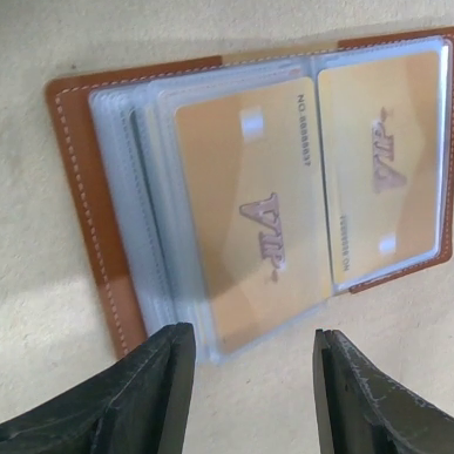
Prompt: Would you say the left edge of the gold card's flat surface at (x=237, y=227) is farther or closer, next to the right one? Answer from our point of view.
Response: Closer

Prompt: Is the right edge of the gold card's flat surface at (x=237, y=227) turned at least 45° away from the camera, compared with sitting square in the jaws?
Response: Nope

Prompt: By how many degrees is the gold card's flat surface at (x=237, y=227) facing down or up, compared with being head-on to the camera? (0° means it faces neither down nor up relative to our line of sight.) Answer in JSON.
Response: {"direction": "down", "degrees": 18}

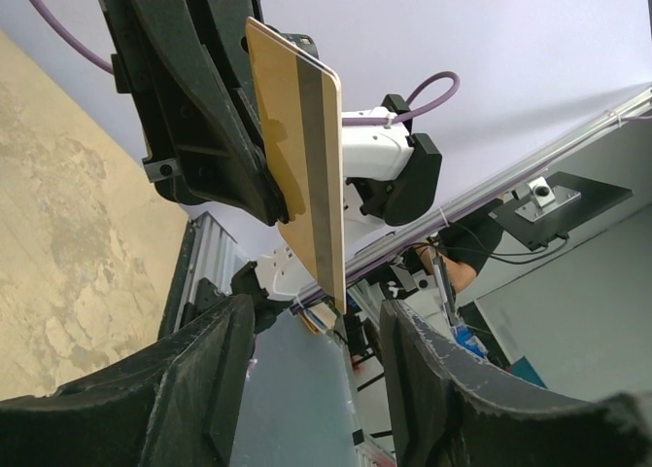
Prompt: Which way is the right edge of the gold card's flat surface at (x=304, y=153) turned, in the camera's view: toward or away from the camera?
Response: Toward

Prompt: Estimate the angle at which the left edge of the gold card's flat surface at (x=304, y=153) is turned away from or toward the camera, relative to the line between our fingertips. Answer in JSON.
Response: {"direction": "away", "degrees": 60}

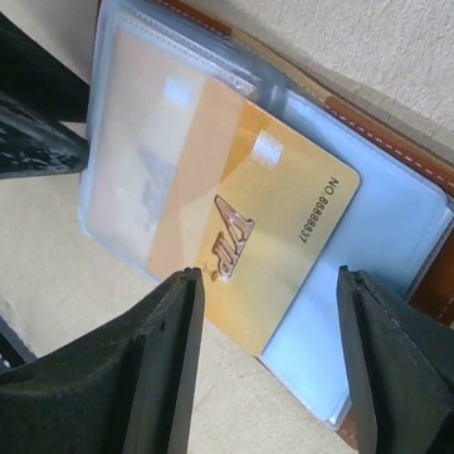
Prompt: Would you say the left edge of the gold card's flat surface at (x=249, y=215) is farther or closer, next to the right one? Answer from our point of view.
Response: Farther

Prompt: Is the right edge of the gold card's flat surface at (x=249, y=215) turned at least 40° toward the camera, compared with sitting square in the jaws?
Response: Nope

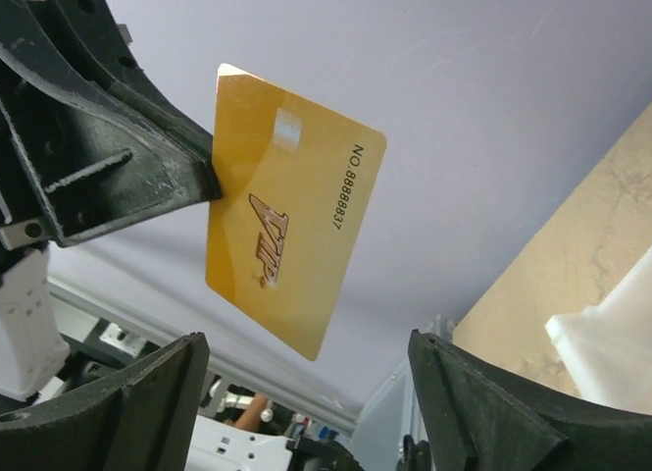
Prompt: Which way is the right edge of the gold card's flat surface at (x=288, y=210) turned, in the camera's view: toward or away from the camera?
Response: Toward

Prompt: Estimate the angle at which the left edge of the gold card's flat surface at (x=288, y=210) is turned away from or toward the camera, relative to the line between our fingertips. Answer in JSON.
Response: {"direction": "away", "degrees": 35}

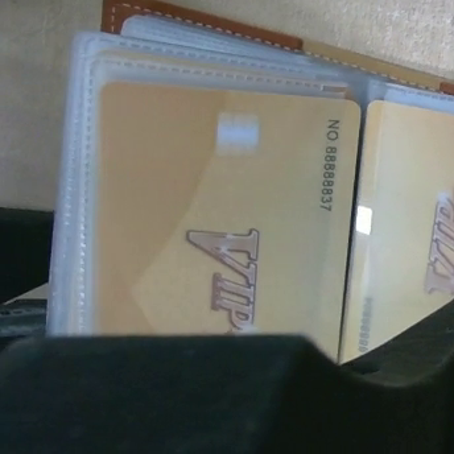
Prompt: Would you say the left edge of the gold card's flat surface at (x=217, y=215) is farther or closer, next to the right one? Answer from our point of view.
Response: Closer

